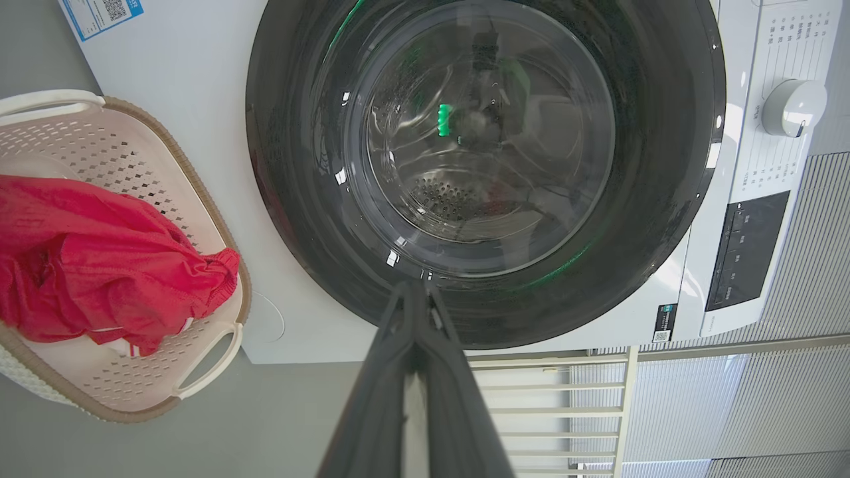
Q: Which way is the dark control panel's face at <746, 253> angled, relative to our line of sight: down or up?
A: Down.
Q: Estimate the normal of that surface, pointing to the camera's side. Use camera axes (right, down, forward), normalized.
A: x=-0.01, y=0.48, z=-0.88
